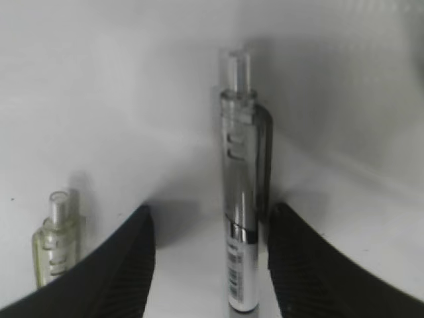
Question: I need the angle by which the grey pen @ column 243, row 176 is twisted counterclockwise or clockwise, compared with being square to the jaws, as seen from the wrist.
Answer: 2° CCW

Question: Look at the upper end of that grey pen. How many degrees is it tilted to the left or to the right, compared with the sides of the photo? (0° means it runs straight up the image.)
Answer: 0°

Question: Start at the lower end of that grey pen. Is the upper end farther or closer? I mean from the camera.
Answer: closer

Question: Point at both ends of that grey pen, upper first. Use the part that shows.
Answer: column 244, row 50 and column 243, row 312

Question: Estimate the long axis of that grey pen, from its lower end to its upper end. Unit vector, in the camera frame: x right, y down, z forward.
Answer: [-0.03, -0.92, -0.40]

